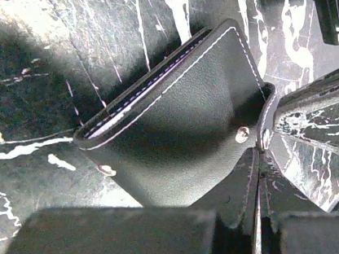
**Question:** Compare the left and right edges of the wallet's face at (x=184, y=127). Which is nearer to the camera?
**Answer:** The left edge.

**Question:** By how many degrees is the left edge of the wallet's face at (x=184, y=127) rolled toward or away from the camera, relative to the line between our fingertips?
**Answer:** Toward the camera by 47°.

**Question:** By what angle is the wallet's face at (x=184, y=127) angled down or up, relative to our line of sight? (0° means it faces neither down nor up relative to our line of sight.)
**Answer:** Down by 21°.

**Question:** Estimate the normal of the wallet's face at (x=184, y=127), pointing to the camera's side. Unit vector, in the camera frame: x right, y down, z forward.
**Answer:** [0.52, 0.30, -0.80]

